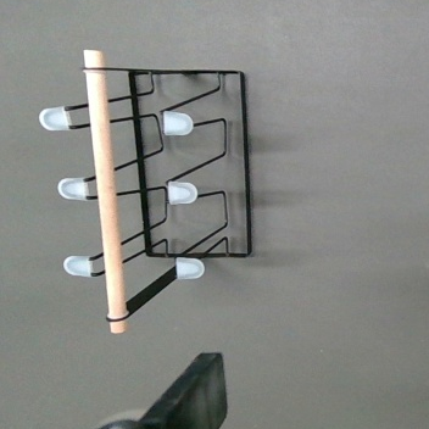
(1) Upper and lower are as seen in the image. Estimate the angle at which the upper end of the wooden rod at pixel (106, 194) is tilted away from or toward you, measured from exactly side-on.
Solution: 14° toward
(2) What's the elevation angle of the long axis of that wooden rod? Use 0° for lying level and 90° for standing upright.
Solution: 1°
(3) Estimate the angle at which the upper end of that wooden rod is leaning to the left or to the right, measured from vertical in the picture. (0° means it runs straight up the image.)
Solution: 5° left
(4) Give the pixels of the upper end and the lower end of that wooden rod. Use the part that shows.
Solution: (93, 51) and (120, 333)
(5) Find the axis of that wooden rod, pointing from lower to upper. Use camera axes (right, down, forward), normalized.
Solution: x=-0.04, y=-0.96, z=-0.27
